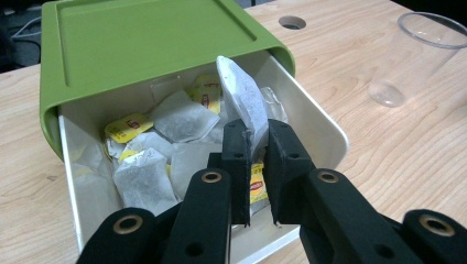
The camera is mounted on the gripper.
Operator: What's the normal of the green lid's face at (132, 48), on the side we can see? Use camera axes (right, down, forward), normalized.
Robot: [0.01, -0.65, -0.76]
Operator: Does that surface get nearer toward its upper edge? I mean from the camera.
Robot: no
